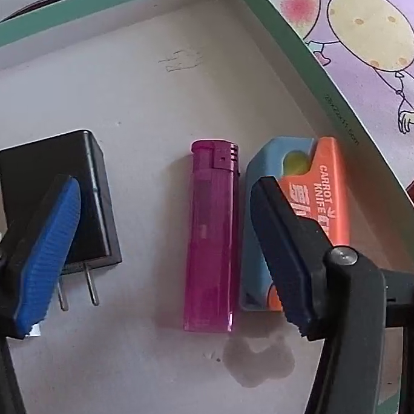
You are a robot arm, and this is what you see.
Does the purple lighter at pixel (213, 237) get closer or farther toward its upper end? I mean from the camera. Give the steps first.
Ends: upper (217, 139); lower (206, 333)
Axis, lower to upper (right, down, forward): x=0.05, y=-0.97, z=0.25
Result: Farther.
